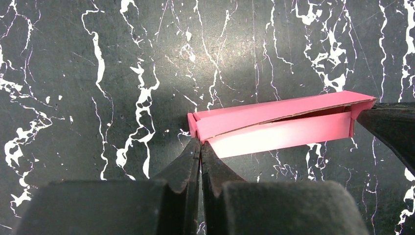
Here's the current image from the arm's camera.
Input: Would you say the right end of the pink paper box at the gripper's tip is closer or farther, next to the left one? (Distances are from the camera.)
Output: farther
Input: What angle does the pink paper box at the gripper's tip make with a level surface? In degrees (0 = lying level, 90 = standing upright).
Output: 2°
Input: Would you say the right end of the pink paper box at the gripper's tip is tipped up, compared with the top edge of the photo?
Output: yep
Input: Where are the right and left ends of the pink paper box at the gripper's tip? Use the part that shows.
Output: <378, 110> and <191, 139>
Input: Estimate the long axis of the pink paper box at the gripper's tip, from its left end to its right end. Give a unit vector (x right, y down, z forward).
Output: [0.98, -0.13, 0.17]
